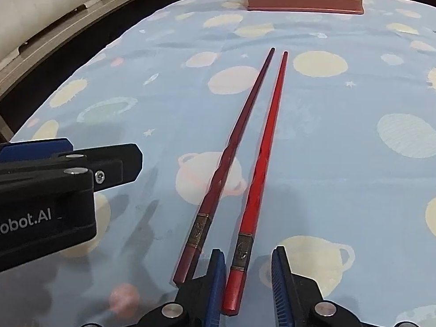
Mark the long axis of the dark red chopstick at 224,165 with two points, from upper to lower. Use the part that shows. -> 273,47 and 179,285
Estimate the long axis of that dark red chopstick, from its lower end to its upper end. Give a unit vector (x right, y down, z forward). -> (0.31, -0.74, 0.60)
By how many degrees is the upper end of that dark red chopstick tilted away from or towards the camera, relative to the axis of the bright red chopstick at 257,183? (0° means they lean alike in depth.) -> Towards by 2 deg
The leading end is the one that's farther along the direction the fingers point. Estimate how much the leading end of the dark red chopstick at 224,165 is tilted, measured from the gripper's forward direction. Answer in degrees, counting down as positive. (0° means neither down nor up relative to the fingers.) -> -41
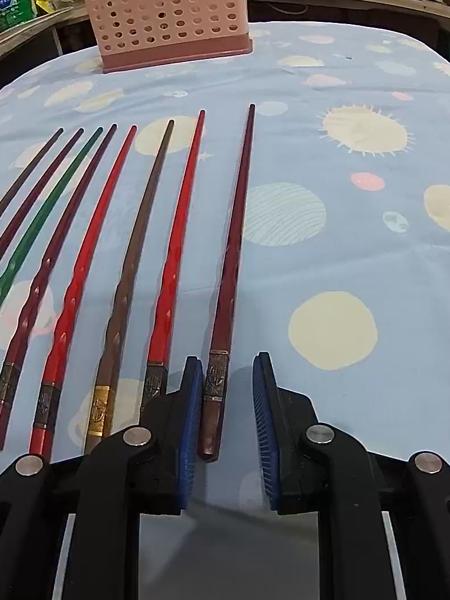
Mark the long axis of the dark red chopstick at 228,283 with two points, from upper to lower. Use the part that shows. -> 252,104 and 205,461
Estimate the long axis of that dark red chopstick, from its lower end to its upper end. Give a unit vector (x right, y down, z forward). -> (0.11, -0.84, 0.54)
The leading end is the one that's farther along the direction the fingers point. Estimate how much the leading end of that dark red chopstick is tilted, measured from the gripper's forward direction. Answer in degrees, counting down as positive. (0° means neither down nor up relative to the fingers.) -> -40
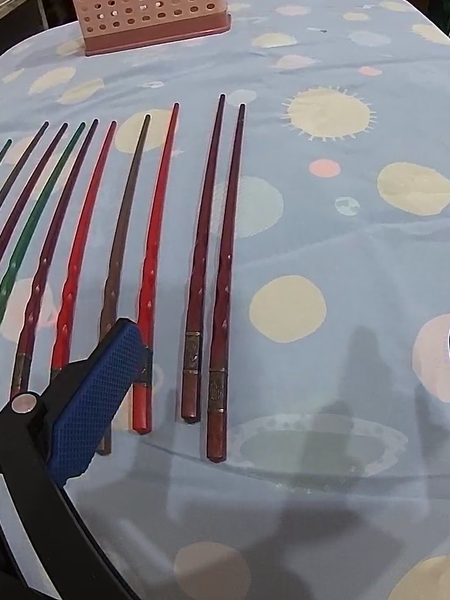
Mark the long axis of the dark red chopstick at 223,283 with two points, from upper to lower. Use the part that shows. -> 242,104 and 215,462
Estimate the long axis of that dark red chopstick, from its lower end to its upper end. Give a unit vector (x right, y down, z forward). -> (0.07, -0.88, 0.47)
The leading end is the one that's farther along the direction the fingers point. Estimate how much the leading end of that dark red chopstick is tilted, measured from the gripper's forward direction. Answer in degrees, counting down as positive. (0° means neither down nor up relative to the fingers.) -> -34
